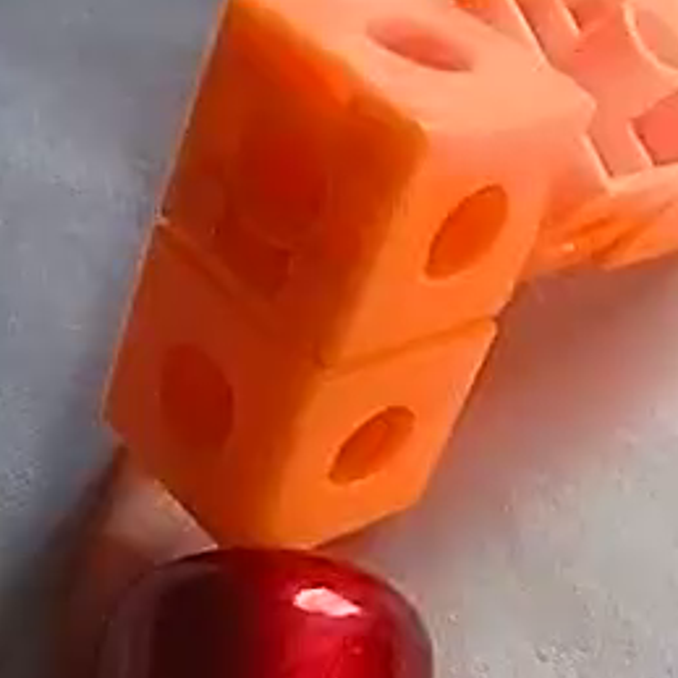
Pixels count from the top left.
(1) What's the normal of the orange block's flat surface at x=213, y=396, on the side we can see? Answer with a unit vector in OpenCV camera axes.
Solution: (-0.63, 0.27, -0.73)
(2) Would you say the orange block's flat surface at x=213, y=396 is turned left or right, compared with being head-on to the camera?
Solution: left
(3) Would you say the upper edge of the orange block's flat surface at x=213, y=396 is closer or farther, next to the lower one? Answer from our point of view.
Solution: closer
